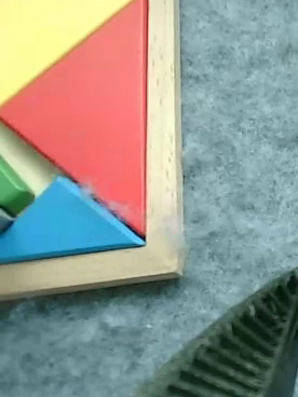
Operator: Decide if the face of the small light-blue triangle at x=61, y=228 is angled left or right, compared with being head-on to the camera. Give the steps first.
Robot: Normal (right, down, forward): (-0.31, -0.34, -0.89)
Result: Left.
